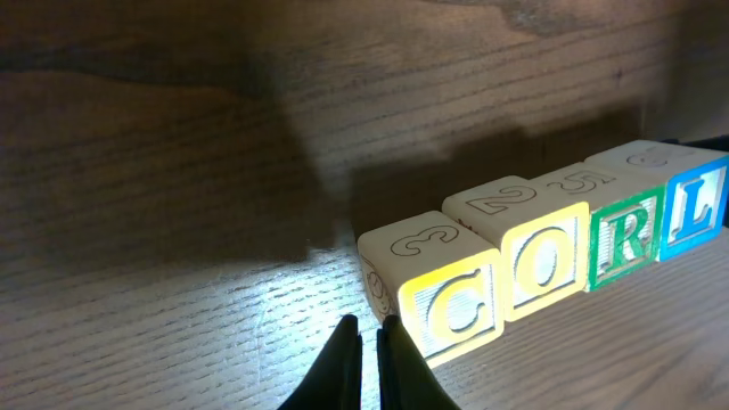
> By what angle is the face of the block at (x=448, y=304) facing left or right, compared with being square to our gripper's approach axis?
Right by 20°
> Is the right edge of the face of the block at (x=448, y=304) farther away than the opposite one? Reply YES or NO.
YES
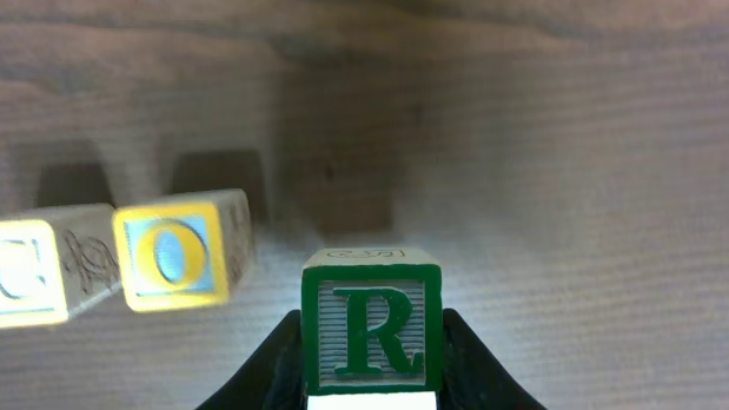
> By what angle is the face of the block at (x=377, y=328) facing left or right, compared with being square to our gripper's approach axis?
Right by 1°
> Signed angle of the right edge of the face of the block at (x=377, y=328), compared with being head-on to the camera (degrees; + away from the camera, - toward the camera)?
3
